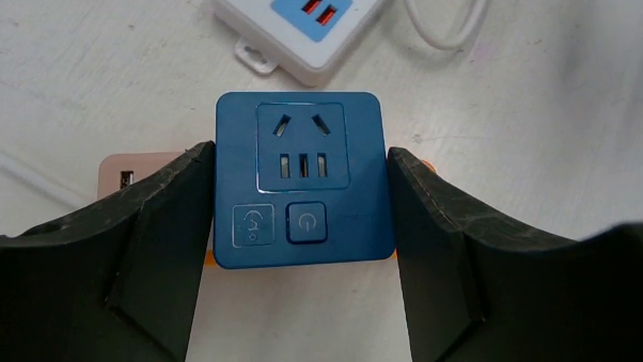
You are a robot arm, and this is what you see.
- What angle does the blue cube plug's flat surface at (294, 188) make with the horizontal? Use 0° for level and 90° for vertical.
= 7°
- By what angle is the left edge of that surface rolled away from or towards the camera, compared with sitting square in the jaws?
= towards by 7°
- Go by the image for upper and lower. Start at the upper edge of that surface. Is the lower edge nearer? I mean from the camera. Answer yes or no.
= yes
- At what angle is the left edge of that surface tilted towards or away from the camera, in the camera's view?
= towards by 3°
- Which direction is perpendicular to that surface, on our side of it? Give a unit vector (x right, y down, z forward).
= [0.12, -0.19, -0.97]
